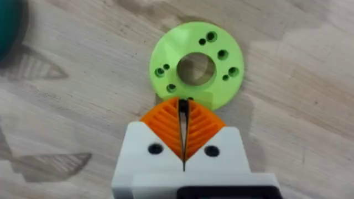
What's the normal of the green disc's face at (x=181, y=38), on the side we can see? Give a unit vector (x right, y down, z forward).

(-0.02, 0.37, -0.93)

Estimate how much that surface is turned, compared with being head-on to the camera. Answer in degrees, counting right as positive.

0

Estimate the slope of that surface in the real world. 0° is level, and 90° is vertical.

2 degrees

